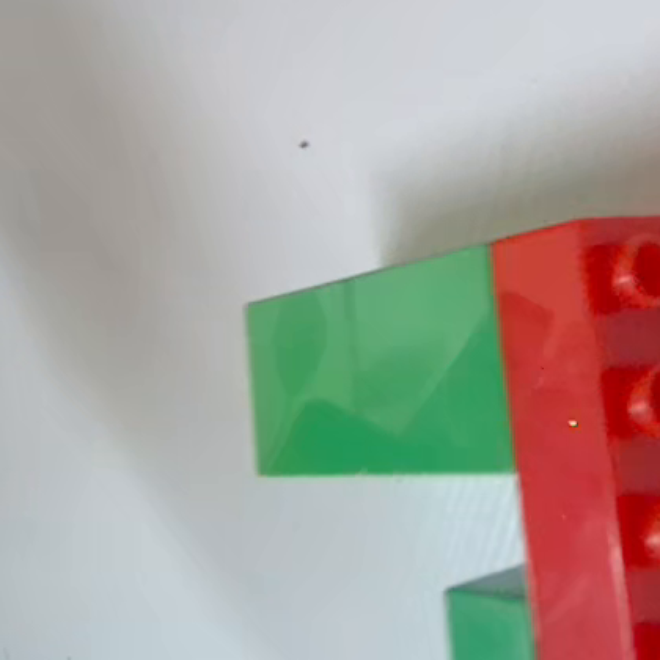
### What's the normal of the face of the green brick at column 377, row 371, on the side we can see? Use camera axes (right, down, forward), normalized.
x=-0.78, y=0.14, z=-0.61

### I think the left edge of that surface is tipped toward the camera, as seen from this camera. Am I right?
Nope.

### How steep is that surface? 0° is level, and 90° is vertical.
5°.

